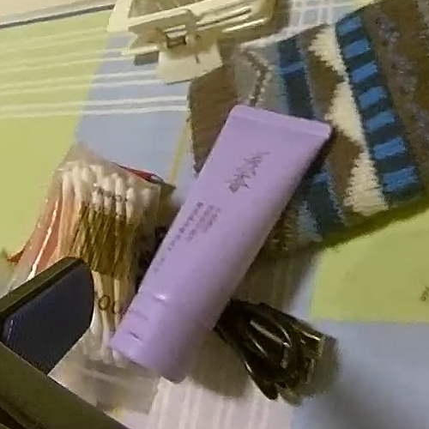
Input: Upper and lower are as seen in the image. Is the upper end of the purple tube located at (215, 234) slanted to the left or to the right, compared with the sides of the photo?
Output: right
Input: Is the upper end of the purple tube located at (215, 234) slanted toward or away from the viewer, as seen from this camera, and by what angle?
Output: away by 18 deg
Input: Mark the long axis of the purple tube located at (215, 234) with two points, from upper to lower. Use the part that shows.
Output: (289, 100) and (143, 367)
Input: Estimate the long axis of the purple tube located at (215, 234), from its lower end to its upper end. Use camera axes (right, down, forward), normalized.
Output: (0.46, -0.83, 0.31)
